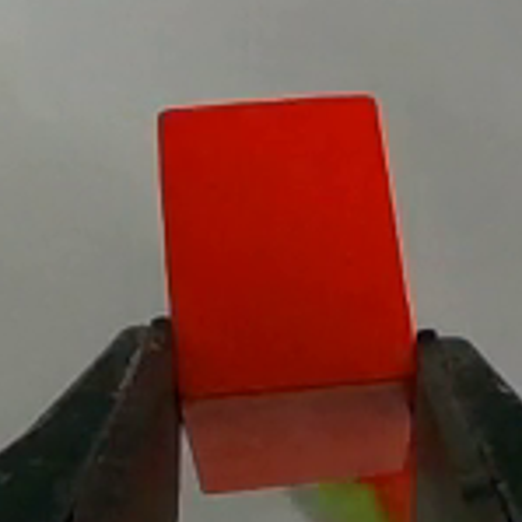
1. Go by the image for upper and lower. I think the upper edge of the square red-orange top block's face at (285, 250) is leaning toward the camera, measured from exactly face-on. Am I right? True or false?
False.
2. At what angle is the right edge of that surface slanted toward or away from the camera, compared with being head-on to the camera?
Away from the camera by 4°.
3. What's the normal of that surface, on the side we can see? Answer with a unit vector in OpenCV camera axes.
(0.05, -0.35, -0.93)
